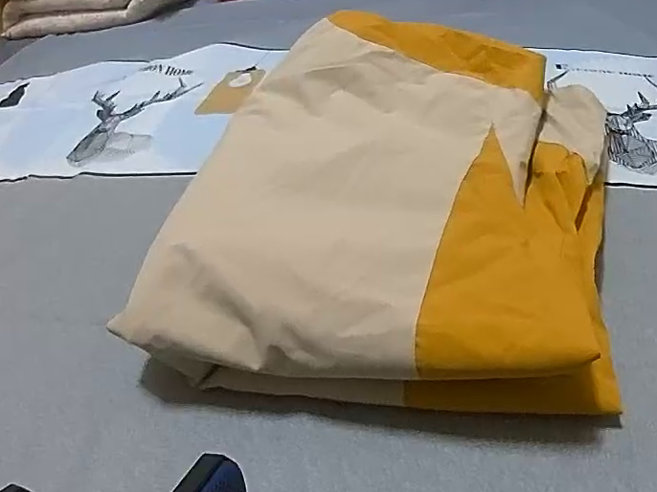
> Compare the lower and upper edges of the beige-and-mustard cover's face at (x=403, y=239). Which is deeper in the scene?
Upper.
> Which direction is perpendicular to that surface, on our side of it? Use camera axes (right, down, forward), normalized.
[-0.12, -0.72, -0.68]
